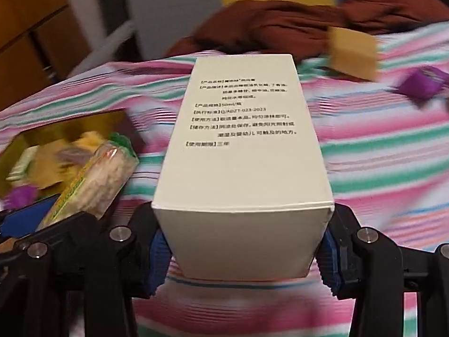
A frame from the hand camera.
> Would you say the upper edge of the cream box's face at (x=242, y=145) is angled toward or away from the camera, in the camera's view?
away
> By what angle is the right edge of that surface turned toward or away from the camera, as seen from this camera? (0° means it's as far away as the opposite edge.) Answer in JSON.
{"direction": "toward", "degrees": 2}
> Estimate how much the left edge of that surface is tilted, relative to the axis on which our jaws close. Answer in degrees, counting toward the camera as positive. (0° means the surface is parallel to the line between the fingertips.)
-2
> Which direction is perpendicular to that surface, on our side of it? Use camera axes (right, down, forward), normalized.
x=-0.07, y=-0.67, z=-0.74
